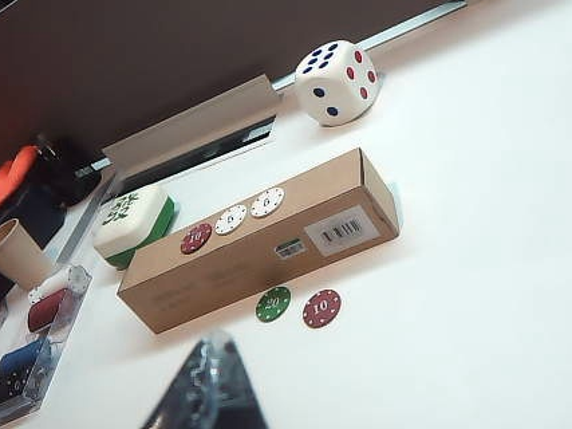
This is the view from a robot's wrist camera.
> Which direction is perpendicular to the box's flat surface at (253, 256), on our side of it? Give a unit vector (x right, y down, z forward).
x=-0.09, y=0.62, z=-0.78
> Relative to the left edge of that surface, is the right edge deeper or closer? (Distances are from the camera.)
Closer.
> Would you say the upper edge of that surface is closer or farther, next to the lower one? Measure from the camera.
Closer.
